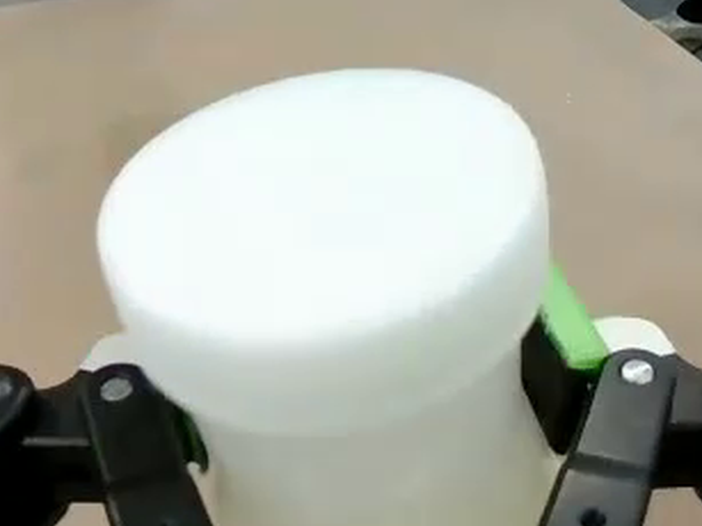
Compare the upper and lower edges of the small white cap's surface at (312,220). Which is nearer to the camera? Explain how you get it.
Normal (right, down, forward): [-0.11, -0.74, -0.67]
Result: lower
